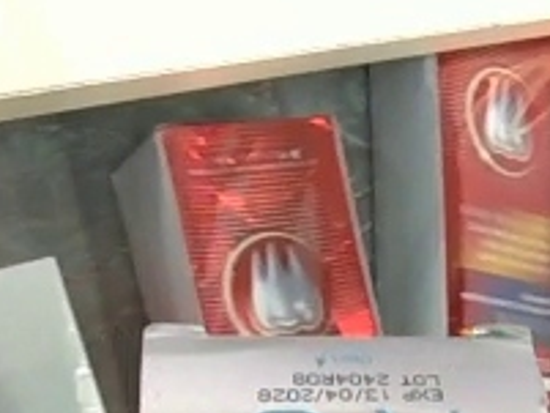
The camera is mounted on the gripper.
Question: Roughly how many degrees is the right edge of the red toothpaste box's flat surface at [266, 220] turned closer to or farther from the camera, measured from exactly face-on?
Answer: farther by 25 degrees

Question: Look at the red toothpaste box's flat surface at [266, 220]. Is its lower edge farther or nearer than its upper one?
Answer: nearer

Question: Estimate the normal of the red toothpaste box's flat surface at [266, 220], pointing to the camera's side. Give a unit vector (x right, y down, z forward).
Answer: x=0.41, y=-0.24, z=-0.88

